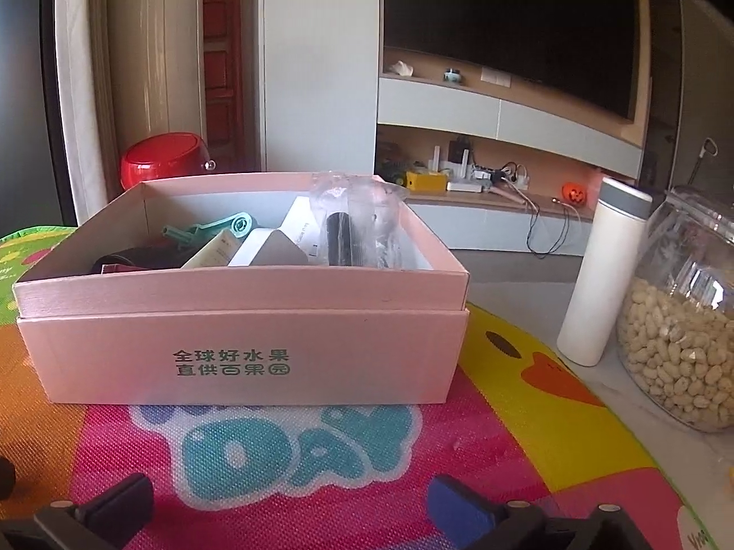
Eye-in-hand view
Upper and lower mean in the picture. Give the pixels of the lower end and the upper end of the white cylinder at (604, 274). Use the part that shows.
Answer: (574, 362) and (625, 183)
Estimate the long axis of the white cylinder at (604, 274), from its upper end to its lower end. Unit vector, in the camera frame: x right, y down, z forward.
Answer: x=-0.07, y=0.91, z=0.40
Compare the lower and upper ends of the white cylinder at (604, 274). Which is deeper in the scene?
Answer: lower
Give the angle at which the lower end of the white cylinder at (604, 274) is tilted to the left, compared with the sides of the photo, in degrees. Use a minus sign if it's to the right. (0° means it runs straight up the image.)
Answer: 16
